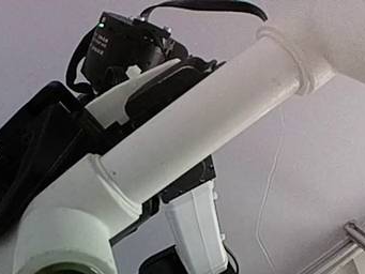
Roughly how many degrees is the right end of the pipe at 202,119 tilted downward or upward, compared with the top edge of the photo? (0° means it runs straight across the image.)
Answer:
36° upward.
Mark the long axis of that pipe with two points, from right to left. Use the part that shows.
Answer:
291,55 and 115,183
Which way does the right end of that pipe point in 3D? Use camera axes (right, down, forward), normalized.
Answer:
[0.81, -0.59, 0.05]
